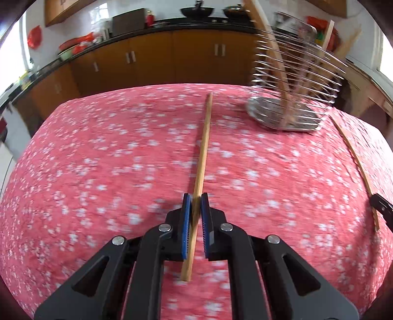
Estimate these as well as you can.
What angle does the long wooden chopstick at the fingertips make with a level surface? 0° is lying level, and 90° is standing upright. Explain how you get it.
Ends: lower (185,281); upper (210,92)
Axis, upper to lower (right, down, forward): x=-0.12, y=0.78, z=-0.61
Up: x=-0.01, y=-0.62, z=-0.79
Result: 0°.
